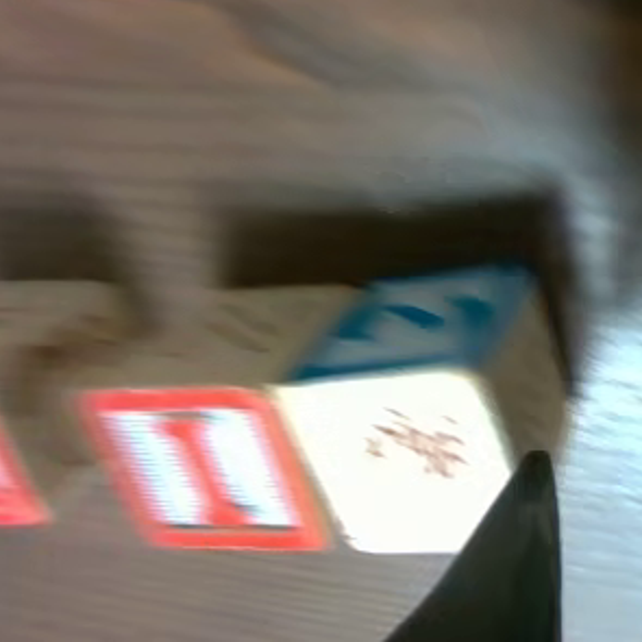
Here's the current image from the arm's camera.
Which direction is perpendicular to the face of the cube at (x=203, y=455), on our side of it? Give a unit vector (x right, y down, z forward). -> [-0.46, 0.46, -0.76]
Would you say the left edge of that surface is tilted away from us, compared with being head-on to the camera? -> Yes.
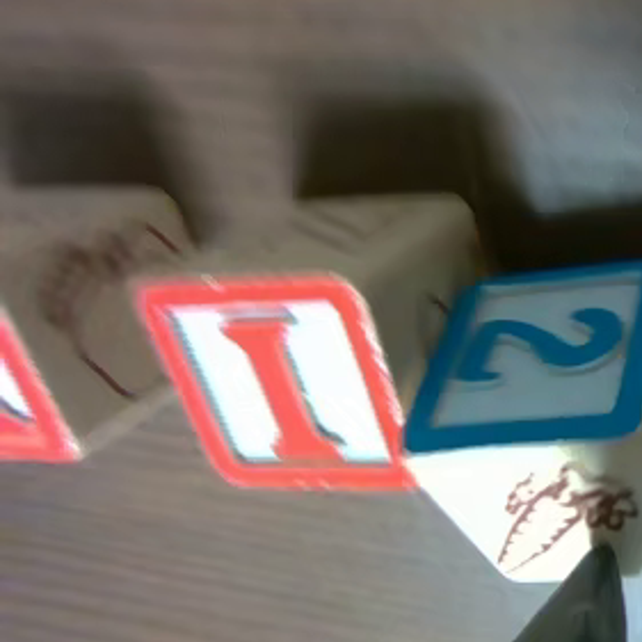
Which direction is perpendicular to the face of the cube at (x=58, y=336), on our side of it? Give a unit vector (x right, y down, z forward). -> [0.79, 0.00, -0.61]
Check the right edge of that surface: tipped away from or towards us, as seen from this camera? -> Away.
